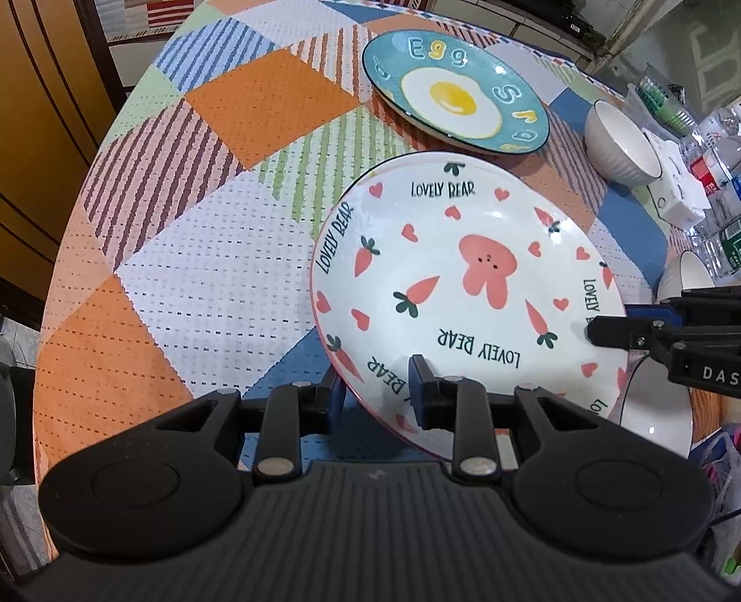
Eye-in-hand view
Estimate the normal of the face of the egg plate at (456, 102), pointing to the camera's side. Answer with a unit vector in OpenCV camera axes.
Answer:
[0.20, -0.29, -0.94]
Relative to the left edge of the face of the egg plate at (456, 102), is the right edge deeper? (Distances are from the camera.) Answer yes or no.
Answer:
Yes.
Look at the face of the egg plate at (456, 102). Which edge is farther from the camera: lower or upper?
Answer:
The upper edge.
